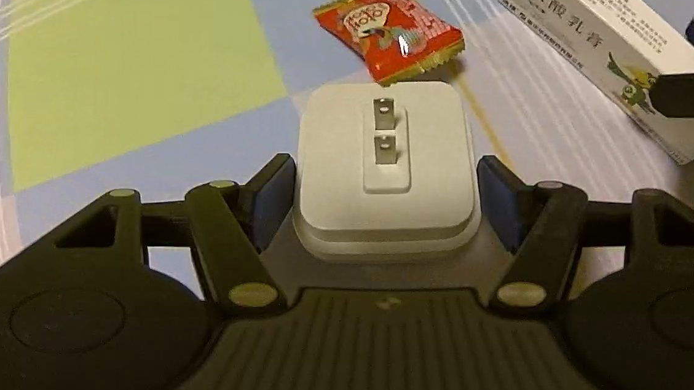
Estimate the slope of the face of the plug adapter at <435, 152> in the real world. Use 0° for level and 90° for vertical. 7°
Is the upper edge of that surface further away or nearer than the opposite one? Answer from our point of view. Further away
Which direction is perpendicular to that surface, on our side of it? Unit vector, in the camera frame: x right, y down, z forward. [-0.08, -0.31, -0.95]
